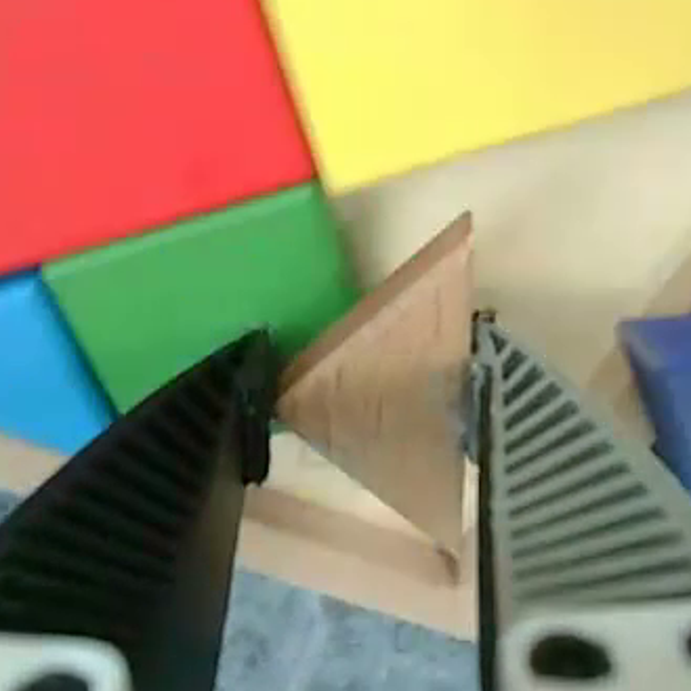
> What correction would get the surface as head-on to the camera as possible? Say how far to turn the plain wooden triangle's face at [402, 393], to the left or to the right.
0 degrees
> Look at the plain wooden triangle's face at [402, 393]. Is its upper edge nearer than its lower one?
Yes
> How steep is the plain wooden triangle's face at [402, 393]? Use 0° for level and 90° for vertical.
5 degrees
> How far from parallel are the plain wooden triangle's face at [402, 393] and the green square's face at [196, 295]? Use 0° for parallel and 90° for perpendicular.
6 degrees
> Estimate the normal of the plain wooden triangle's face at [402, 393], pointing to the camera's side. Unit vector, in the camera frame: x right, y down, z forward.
(-0.05, 0.56, -0.83)
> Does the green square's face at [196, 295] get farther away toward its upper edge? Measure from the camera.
No
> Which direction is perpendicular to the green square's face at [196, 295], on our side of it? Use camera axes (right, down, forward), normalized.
(0.04, 0.61, -0.80)
